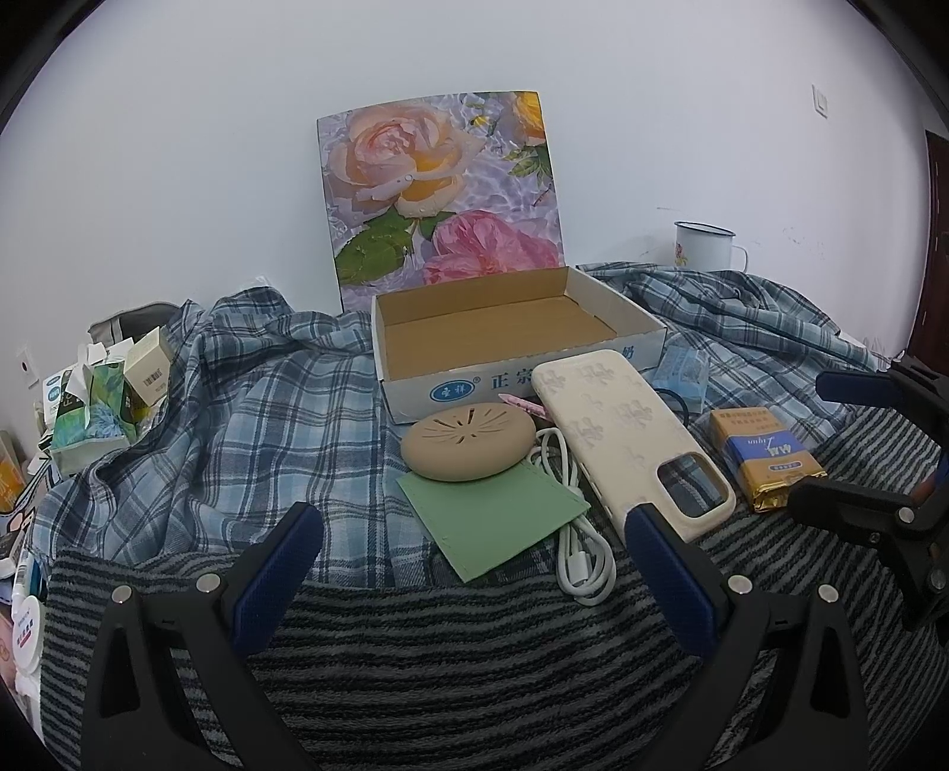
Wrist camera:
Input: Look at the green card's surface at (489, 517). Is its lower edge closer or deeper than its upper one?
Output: closer
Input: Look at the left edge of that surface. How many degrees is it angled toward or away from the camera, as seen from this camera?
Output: 12 degrees away from the camera
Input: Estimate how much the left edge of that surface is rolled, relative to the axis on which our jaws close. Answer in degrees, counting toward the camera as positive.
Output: -11
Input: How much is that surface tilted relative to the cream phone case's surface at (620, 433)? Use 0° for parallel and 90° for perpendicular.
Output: 16 degrees
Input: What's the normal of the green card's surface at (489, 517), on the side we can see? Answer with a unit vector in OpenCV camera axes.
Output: x=-0.18, y=-0.89, z=-0.42
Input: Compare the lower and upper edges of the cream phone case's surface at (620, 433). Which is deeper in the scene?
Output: the upper edge
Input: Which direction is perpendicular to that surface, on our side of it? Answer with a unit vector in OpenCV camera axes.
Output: x=-0.08, y=-0.76, z=-0.65
